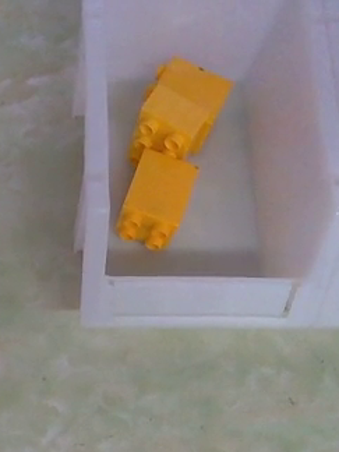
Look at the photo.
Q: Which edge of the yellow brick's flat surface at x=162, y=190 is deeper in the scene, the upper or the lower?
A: Upper
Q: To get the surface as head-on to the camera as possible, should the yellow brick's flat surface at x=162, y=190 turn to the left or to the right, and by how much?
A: Turn it left by 15 deg
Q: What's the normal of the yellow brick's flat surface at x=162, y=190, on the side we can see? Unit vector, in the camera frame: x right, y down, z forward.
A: x=0.25, y=-0.42, z=-0.88
